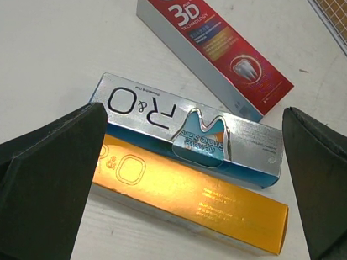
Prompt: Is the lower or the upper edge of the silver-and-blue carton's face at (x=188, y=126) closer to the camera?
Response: Lower

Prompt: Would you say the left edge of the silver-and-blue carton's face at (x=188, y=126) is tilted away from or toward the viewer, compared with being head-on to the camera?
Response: Toward

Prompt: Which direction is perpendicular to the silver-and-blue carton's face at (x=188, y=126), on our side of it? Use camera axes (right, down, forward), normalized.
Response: [0.13, -0.29, -0.95]

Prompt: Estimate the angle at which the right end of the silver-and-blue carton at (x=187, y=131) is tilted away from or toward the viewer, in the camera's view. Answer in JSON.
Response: {"direction": "away", "degrees": 4}

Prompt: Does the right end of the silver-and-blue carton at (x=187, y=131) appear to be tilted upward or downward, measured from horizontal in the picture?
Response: Down

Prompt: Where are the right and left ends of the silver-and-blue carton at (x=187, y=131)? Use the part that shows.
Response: (x=282, y=167) and (x=92, y=95)

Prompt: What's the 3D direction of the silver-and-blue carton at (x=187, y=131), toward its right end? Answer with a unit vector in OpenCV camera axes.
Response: [0.93, 0.36, 0.03]

